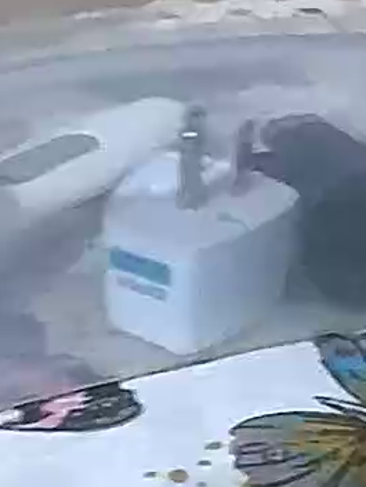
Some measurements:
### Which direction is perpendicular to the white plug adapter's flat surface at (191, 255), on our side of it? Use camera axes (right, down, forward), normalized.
(0.34, 0.54, -0.77)

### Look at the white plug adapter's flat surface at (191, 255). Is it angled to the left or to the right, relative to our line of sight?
right

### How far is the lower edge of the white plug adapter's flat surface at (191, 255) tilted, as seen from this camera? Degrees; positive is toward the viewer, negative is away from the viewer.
-36

